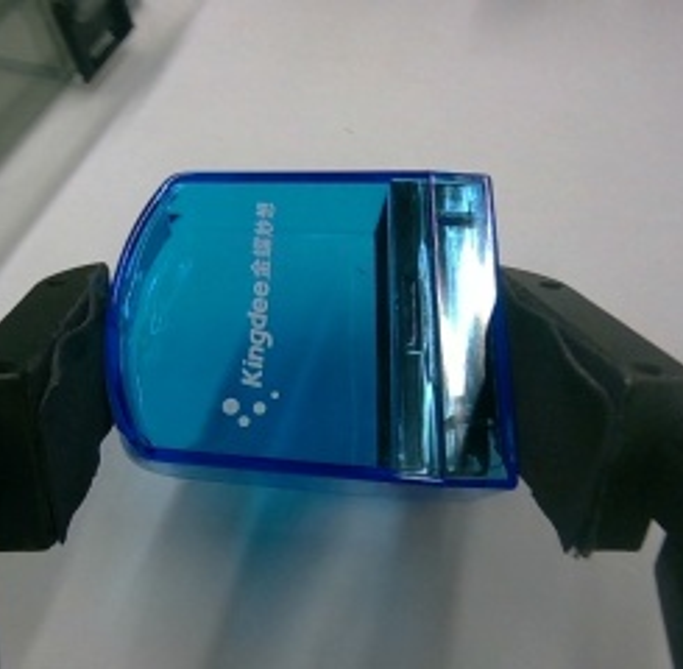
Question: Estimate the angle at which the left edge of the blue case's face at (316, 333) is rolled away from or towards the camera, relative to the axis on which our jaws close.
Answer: 6° away from the camera

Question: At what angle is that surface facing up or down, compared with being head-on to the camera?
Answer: 20° up

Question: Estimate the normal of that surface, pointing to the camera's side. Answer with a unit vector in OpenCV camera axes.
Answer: (0.03, -0.34, -0.94)

